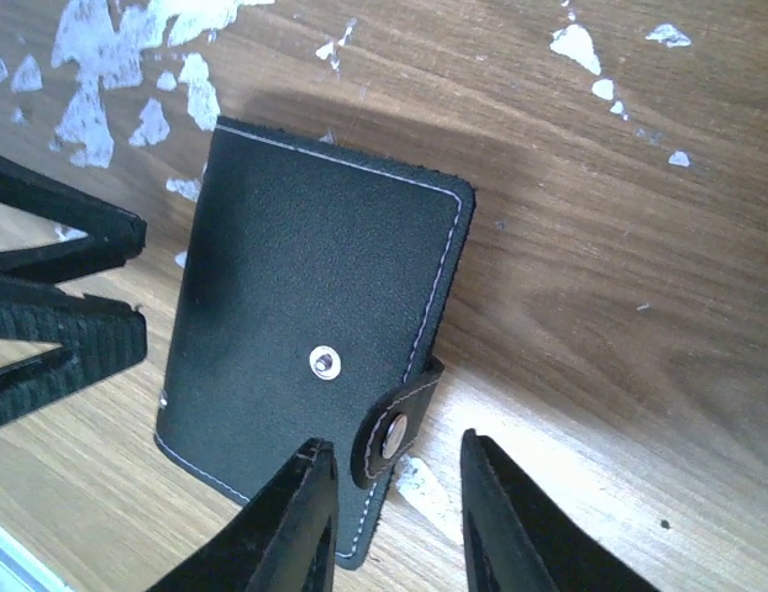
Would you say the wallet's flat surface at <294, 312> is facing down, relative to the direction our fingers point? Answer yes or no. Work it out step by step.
Normal (right, down, forward): x=-0.45, y=0.09, z=-0.89
Fingers: x=0.02, y=-0.44, z=0.90
Result: No
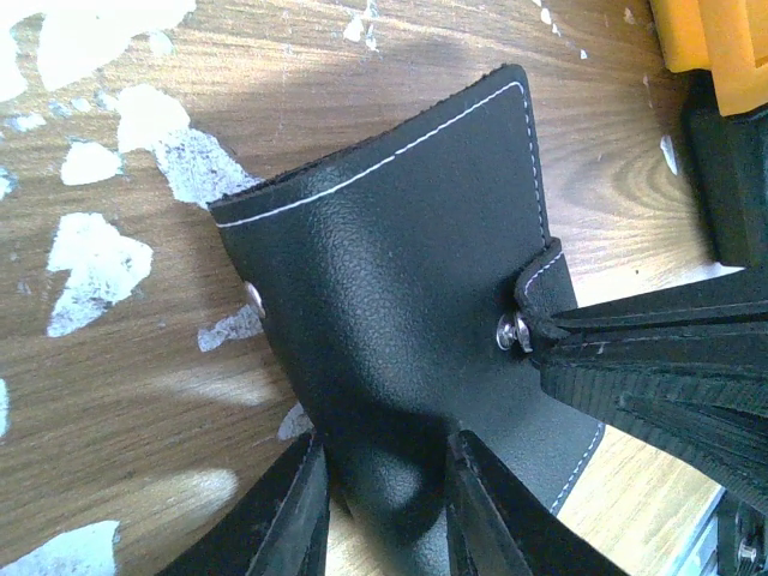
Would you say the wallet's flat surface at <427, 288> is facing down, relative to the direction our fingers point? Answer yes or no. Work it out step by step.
Normal (right, down, forward): x=0.65, y=0.11, z=-0.75
Fingers: x=0.00, y=-0.42, z=0.91
Result: No
